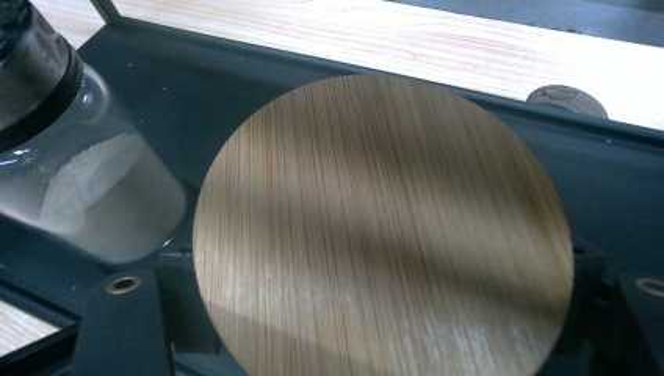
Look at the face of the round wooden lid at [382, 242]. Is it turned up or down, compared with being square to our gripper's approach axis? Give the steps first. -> Normal (right, down, forward): (-0.03, -0.39, -0.92)
Fingers: (-0.01, -0.31, 0.95)
Result: Up.
